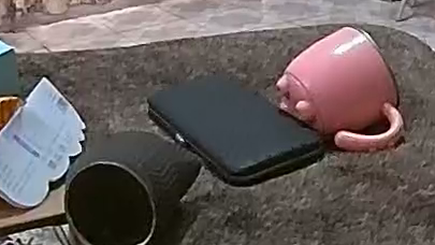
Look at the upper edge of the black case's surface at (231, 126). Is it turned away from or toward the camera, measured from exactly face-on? Away from the camera.
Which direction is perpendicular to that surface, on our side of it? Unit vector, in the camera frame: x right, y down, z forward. [-0.10, -0.88, -0.47]
